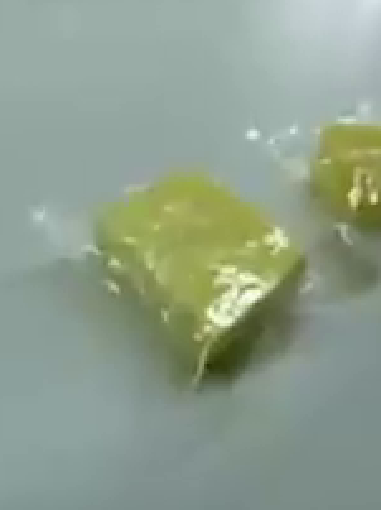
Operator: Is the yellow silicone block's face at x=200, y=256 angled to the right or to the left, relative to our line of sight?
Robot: Right
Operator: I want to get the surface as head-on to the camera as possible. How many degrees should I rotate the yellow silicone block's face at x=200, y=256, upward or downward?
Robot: Turn it down by 41 degrees
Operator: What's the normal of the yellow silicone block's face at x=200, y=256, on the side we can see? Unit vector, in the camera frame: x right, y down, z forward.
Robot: (0.23, -0.64, -0.74)
